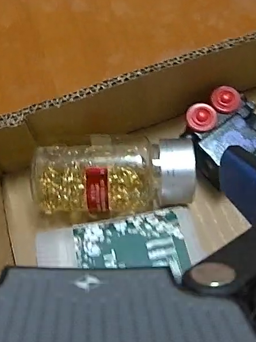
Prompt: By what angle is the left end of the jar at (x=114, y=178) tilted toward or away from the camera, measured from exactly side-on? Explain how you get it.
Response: Ends: left (x=31, y=182); right (x=196, y=171)
Axis, right to left (right, down, forward): (-1.00, 0.07, -0.03)
Result: 0 deg

